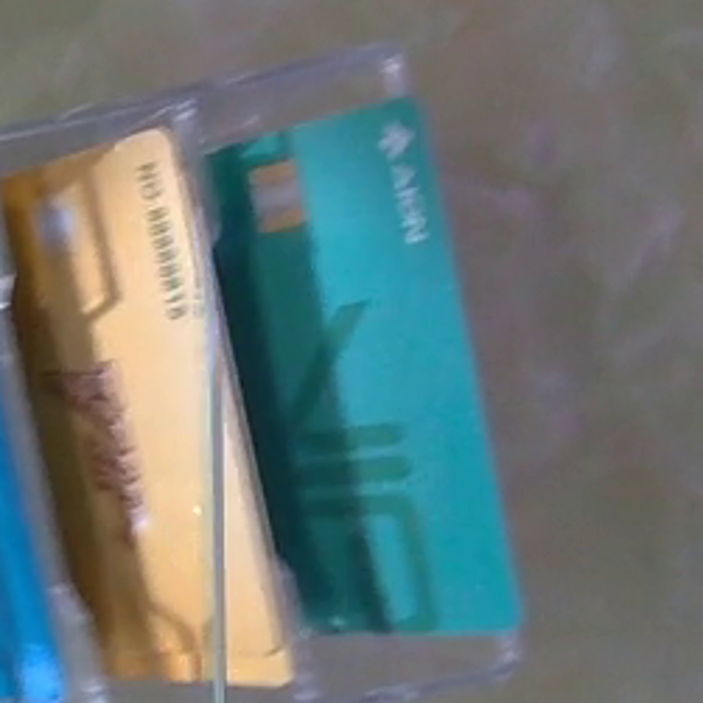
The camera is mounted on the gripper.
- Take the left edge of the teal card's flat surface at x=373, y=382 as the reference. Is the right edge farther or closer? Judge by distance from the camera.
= closer
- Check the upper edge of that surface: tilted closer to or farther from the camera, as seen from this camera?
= closer to the camera
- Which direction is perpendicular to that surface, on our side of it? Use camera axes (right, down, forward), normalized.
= x=-0.38, y=0.16, z=-0.91
